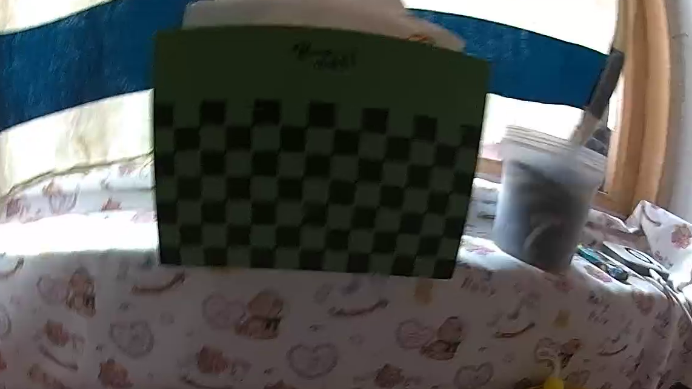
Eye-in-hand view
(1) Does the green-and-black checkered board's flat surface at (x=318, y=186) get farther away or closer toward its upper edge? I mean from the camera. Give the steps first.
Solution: Normal (right, down, forward): x=0.14, y=0.25, z=-0.96
Result: Closer
